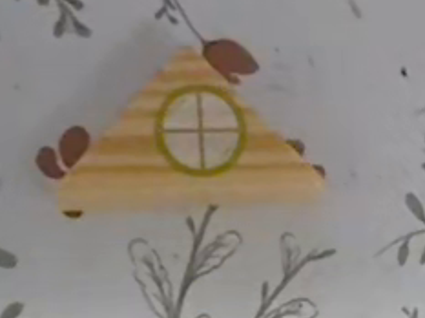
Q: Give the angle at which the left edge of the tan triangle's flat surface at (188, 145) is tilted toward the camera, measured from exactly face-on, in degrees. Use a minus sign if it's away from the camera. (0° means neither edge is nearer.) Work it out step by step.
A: Normal (right, down, forward): [0.01, -0.25, -0.97]
Result: -1
